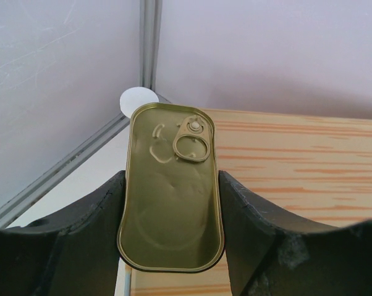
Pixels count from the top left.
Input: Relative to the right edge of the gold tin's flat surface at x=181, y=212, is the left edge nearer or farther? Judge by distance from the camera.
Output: nearer
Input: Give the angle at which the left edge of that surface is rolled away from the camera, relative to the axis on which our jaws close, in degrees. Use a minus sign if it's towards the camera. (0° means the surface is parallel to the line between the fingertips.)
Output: -11
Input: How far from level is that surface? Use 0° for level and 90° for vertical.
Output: 3 deg
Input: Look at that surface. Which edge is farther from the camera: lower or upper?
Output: the upper edge
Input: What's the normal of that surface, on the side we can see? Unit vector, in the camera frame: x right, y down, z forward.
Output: x=0.23, y=-0.46, z=-0.86
